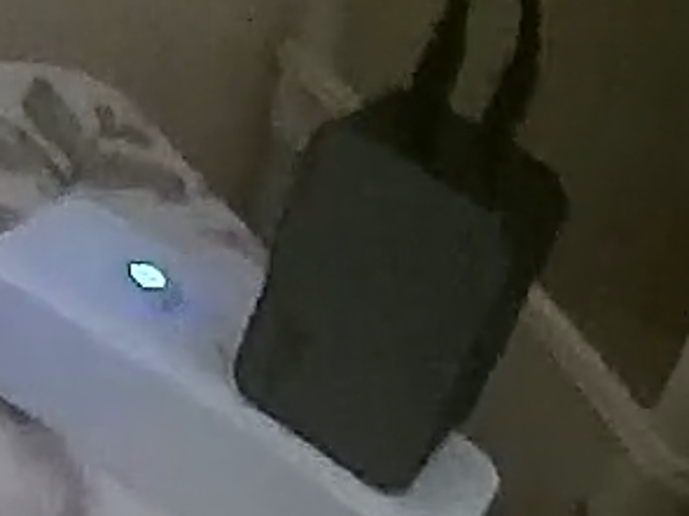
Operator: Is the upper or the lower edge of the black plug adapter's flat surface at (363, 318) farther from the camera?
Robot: the lower edge
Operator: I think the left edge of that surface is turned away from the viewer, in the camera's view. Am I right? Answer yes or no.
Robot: yes
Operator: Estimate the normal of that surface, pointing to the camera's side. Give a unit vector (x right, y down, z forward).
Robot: (-0.36, 0.32, -0.87)
